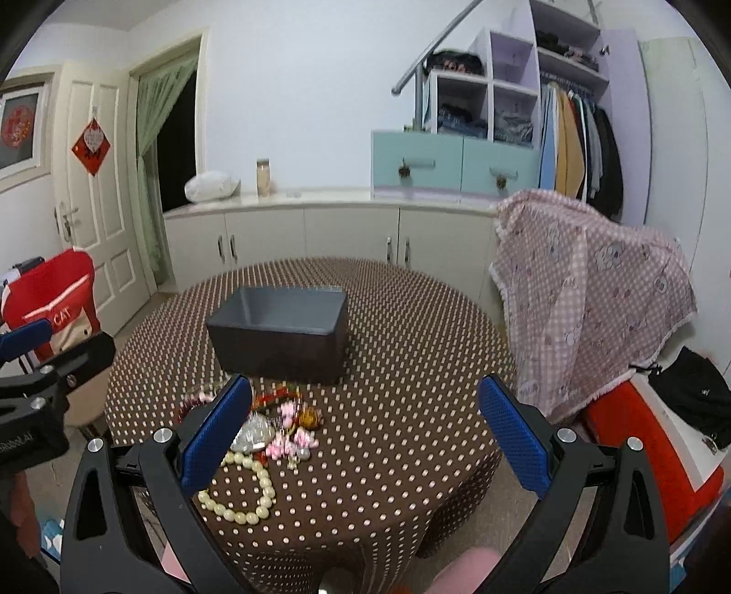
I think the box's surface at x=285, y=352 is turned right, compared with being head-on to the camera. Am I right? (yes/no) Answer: No
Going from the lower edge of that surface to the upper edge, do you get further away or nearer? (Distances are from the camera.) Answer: Nearer
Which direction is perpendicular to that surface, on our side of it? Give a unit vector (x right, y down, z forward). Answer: [-0.08, 0.45, -0.89]
